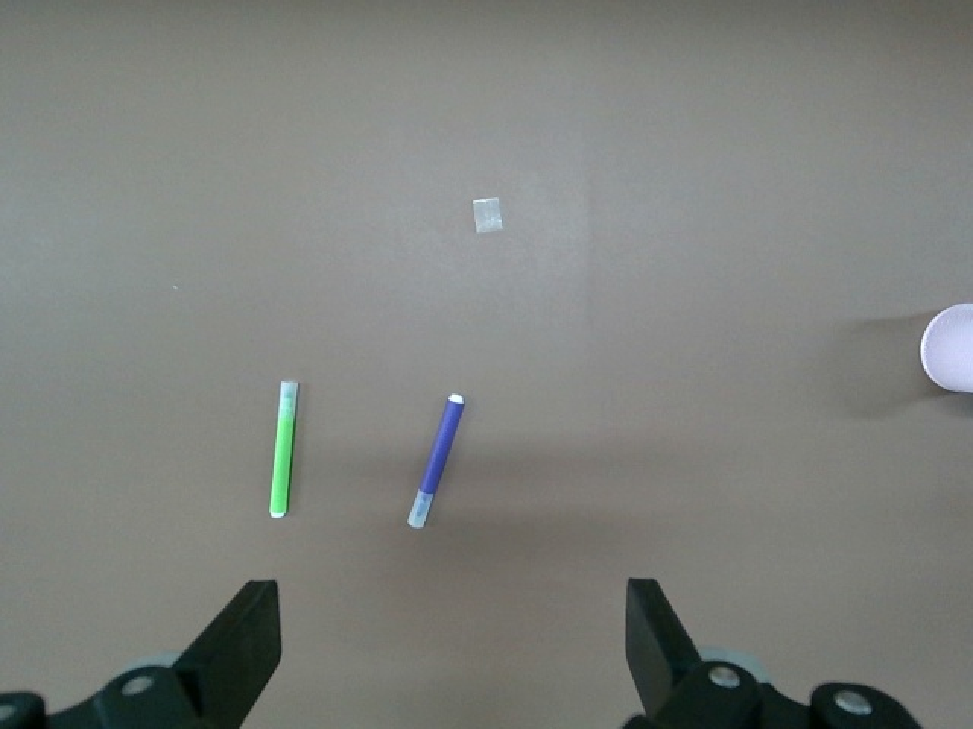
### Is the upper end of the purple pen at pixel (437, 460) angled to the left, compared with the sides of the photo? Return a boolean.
false

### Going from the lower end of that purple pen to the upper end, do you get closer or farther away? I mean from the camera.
closer

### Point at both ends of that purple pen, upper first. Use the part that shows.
(458, 394) and (415, 528)

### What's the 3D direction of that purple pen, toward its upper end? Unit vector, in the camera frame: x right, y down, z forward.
x=0.31, y=-0.94, z=-0.13

